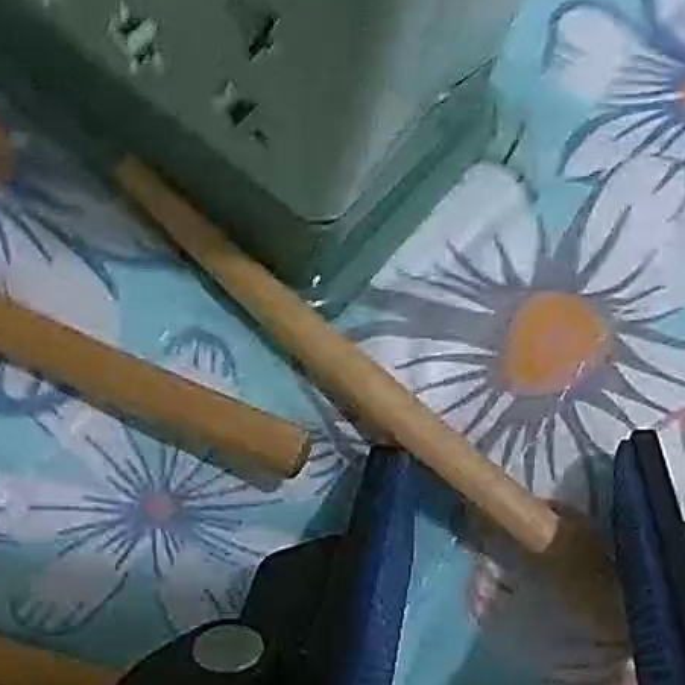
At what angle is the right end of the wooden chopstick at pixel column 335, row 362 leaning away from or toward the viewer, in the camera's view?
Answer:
11 degrees toward the viewer
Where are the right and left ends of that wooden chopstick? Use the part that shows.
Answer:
column 564, row 549 and column 116, row 164
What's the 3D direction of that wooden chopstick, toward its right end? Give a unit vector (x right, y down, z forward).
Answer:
[0.75, 0.64, -0.18]
